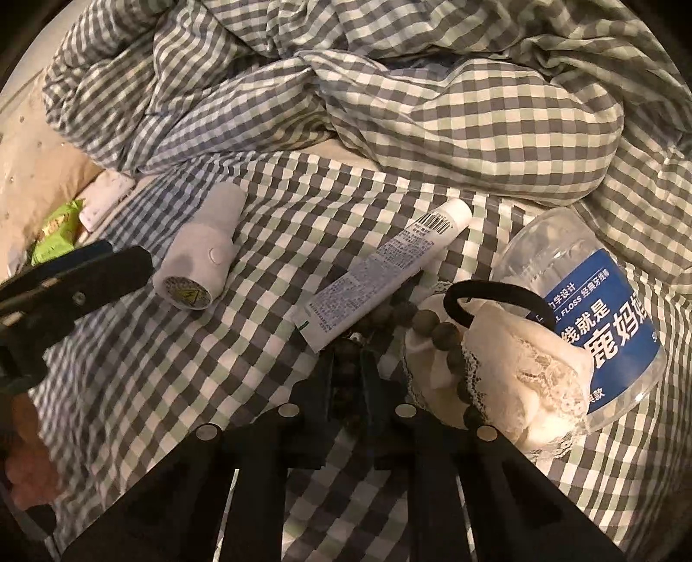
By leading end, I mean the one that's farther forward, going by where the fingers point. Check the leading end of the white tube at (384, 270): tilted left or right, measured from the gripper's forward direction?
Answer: right
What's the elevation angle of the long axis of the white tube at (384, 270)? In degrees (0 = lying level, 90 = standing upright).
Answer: 9 deg
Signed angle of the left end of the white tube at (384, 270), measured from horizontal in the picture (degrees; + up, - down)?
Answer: -39
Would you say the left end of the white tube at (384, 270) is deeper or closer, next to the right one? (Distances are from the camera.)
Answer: closer
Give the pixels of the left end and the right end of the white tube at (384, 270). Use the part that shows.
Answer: (301, 336) and (466, 204)
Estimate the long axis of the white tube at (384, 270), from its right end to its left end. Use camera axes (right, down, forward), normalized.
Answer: [-0.78, 0.61, -0.13]
